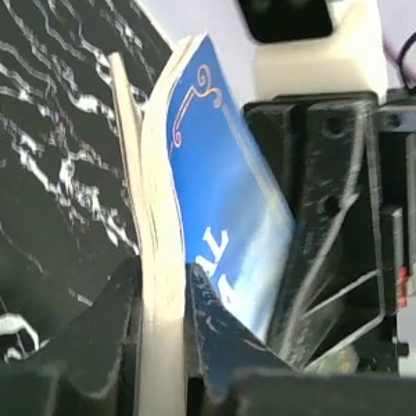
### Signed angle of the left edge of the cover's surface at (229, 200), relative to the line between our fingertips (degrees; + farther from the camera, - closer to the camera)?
-52

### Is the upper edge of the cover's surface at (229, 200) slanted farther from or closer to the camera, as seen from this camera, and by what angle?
closer by 2°

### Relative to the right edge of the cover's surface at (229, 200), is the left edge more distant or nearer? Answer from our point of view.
nearer

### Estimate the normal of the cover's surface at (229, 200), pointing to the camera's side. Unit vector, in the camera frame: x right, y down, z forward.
(0.83, 0.03, -0.55)

